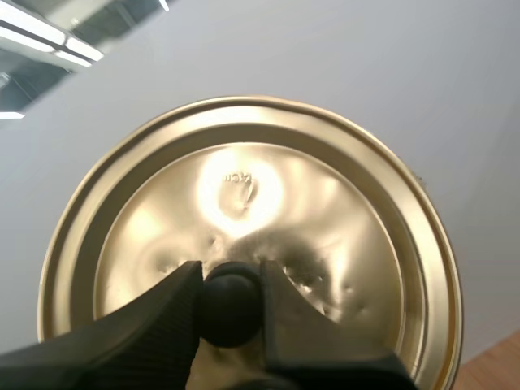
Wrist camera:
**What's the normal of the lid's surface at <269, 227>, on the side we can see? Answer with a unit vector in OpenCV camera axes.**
(-0.08, -0.09, -0.99)

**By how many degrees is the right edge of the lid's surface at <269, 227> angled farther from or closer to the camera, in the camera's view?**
closer by 3 degrees

